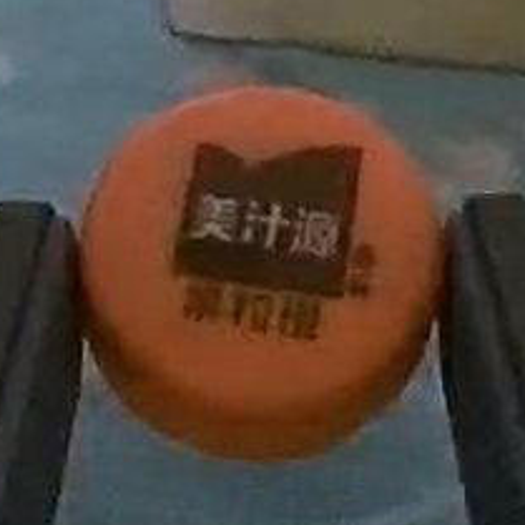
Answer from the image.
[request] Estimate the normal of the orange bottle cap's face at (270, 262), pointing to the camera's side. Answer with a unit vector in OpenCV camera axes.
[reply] [0.00, -0.43, -0.90]
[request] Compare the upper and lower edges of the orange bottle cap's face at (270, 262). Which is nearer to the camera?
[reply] the lower edge
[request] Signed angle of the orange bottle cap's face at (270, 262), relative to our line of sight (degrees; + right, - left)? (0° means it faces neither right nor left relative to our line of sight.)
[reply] 0
